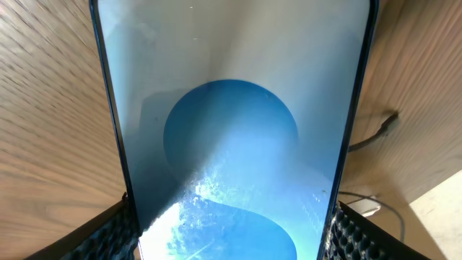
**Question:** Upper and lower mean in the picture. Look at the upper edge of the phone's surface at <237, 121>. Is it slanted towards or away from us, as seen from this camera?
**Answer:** towards us

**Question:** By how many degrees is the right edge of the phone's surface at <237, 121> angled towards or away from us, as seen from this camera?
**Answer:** 0 degrees

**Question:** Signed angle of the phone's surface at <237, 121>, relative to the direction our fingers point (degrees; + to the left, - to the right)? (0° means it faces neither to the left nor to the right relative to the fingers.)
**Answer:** 1

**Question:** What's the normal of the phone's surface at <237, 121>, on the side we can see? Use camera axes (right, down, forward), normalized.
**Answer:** [-0.03, 0.39, -0.92]

